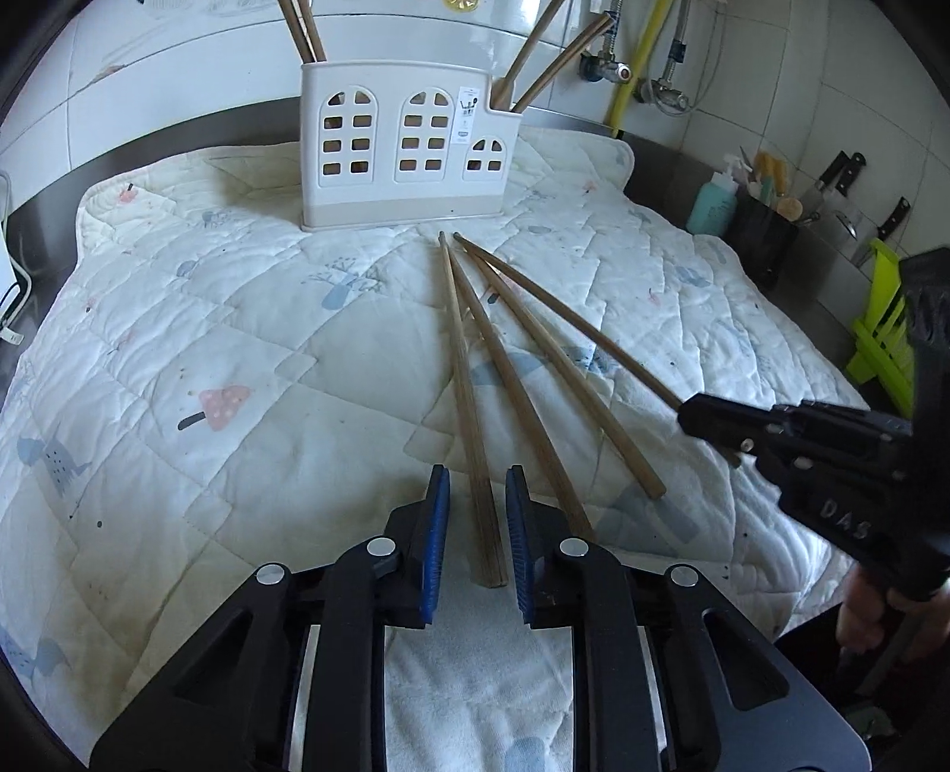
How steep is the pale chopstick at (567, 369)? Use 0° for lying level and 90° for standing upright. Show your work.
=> Ends: lower (660, 497); upper (466, 247)
Axis, upper to lower (right, down, forward): (0.40, 0.71, -0.59)
Up: (0.14, -0.68, -0.72)
Result: 0 deg
